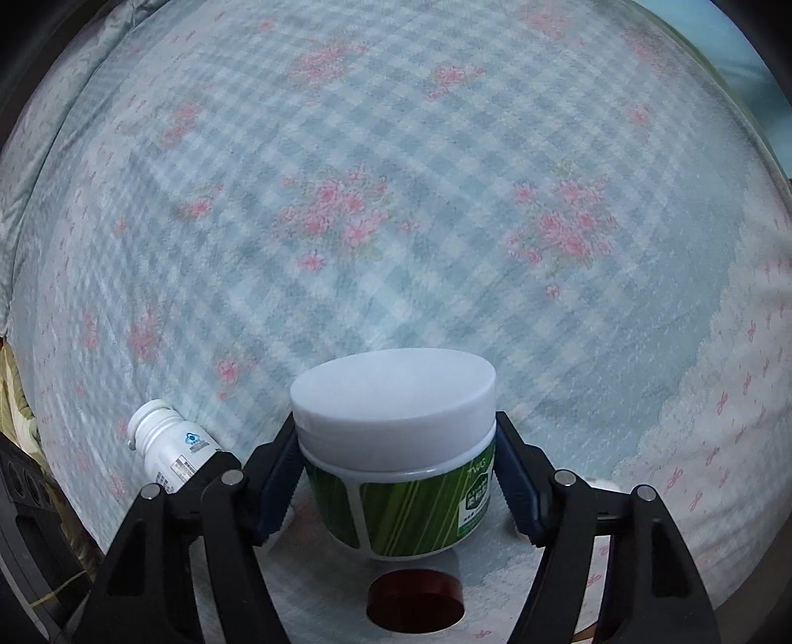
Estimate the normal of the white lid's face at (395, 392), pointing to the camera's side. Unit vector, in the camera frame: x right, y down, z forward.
(-0.08, -0.98, -0.21)
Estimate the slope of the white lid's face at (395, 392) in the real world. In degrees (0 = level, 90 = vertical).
80 degrees
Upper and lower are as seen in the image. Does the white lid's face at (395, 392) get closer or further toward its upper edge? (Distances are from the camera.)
further
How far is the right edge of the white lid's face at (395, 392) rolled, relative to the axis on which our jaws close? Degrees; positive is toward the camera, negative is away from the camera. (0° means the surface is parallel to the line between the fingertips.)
5
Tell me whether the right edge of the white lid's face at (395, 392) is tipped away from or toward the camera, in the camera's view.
toward the camera
